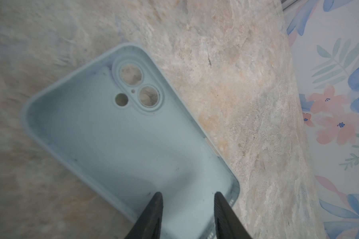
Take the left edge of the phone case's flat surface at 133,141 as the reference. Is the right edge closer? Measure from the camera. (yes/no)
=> no
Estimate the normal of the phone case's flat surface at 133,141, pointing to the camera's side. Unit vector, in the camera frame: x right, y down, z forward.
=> (0.51, -0.11, -0.85)
